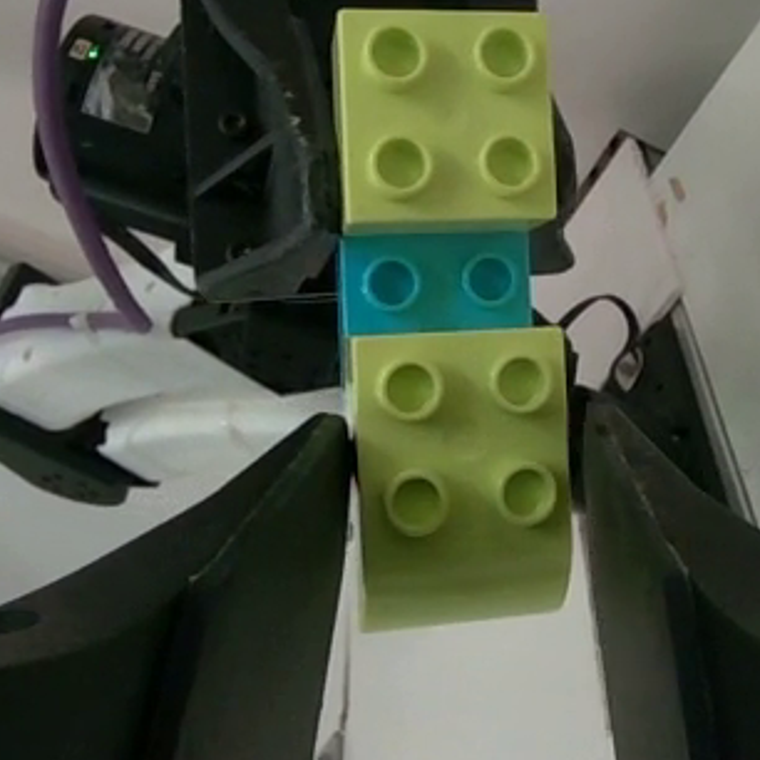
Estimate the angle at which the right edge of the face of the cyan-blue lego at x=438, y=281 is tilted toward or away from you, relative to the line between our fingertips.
10° away
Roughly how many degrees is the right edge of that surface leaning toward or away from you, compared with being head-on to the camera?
6° away
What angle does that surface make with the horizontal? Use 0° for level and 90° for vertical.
79°
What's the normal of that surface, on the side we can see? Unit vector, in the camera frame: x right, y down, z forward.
[0.04, 0.01, -1.00]
